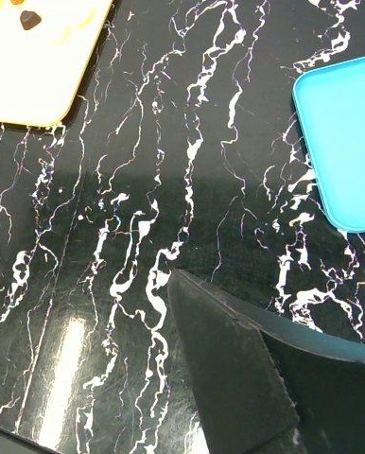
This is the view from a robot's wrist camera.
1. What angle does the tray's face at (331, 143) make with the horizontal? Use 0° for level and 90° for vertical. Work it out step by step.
Normal (right, down, forward): (-0.07, -0.32, -0.95)
Up: (-0.09, -0.32, -0.94)
Result: 1°
